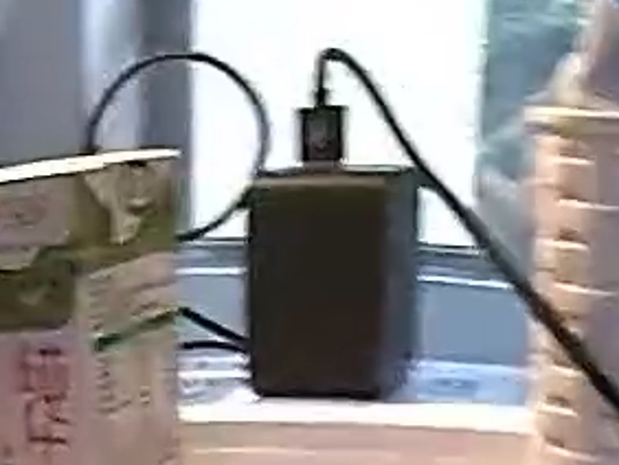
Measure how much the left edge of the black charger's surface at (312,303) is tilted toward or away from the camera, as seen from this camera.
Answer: 12 degrees away from the camera.
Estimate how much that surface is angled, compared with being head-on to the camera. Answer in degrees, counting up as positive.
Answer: -8
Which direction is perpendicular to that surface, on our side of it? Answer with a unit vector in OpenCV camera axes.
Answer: x=-0.21, y=0.08, z=-0.98
